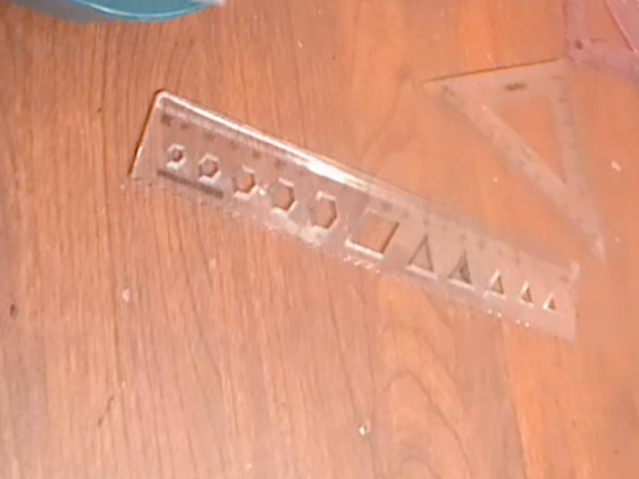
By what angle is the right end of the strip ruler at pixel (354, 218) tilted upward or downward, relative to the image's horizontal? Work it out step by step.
Ends: right (580, 312); left (142, 128)
Result: Down by 23°.
